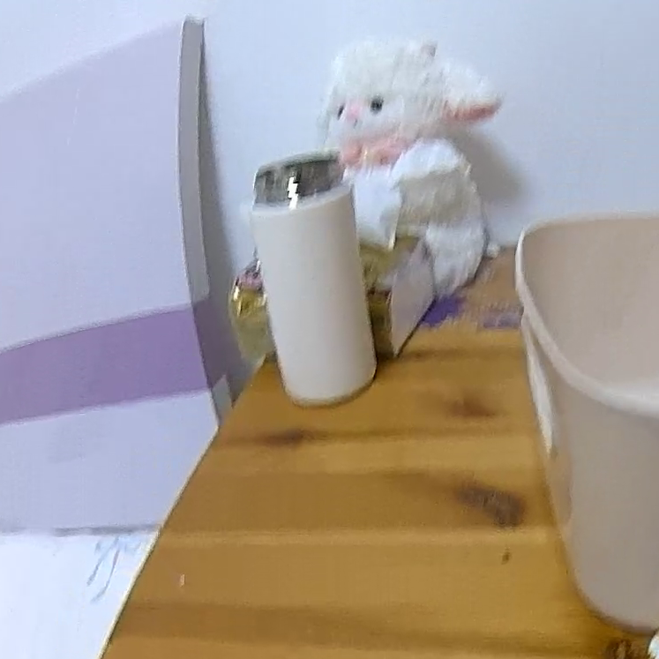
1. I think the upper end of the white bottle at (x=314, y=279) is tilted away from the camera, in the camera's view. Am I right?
no
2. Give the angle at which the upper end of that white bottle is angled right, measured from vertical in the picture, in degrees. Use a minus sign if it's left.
-8
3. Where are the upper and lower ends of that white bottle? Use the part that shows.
(x=300, y=156) and (x=334, y=402)
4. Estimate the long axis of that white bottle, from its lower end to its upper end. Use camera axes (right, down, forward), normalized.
[-0.17, -0.90, -0.39]
